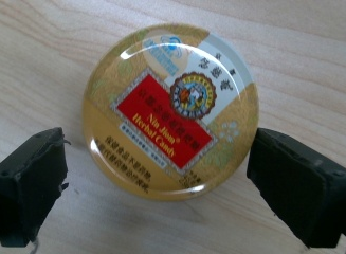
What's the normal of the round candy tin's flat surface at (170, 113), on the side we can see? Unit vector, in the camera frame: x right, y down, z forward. x=0.15, y=0.15, z=-0.98
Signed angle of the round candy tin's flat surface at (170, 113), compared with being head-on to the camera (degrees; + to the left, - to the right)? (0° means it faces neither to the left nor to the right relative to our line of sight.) -8
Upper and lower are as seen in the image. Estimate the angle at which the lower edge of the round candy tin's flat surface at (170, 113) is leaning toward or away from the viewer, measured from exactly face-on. 5 deg away from the viewer
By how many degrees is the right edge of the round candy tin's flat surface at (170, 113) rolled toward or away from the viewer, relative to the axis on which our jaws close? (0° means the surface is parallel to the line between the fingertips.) 0 deg
